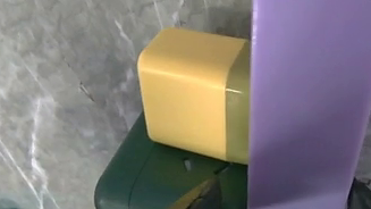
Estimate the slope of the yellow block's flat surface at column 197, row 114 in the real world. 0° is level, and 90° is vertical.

9°

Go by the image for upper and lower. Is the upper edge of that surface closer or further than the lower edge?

Closer

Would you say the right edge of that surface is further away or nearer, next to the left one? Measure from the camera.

Nearer

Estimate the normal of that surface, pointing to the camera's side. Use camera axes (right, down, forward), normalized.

[-0.44, 0.57, -0.69]

